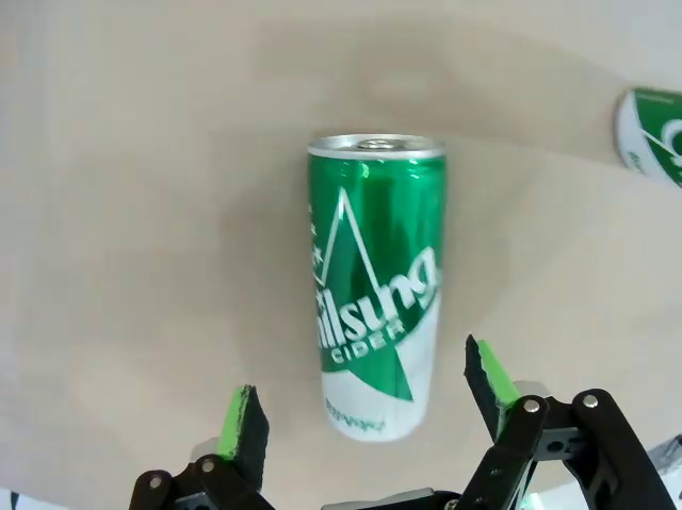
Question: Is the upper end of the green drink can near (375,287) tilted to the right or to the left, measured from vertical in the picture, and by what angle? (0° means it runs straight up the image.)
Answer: 0 deg.

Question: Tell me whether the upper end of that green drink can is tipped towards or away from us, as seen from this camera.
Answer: Towards.

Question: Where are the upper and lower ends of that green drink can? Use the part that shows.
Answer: (372,134) and (374,441)

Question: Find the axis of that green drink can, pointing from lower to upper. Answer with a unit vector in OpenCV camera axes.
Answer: (-0.05, -0.92, -0.39)

